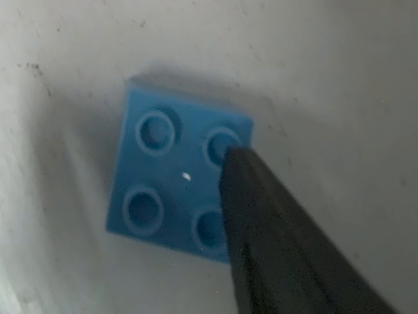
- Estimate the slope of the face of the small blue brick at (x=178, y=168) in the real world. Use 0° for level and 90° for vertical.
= 4°
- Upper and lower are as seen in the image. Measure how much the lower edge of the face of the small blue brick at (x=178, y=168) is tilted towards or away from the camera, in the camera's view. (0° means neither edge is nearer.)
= 12° away
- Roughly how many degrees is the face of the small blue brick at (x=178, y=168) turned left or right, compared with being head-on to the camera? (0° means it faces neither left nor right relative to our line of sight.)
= 6° right
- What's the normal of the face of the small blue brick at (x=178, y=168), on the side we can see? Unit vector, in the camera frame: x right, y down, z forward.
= (0.17, 0.19, -0.97)
